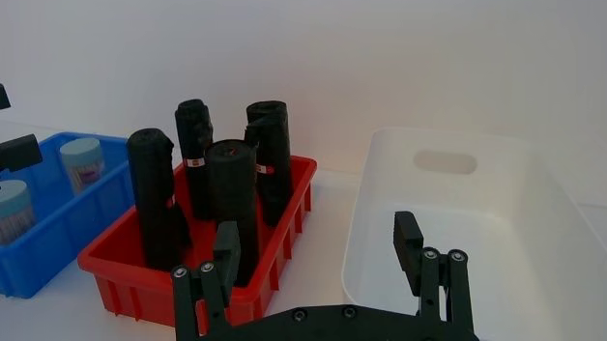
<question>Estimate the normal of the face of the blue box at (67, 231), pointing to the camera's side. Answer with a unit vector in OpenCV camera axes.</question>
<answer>[0.96, 0.18, -0.20]</answer>
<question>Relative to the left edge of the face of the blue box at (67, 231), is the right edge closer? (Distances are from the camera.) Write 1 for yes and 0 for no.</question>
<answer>0</answer>
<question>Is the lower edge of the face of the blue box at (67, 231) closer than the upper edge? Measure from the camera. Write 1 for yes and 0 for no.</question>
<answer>0</answer>
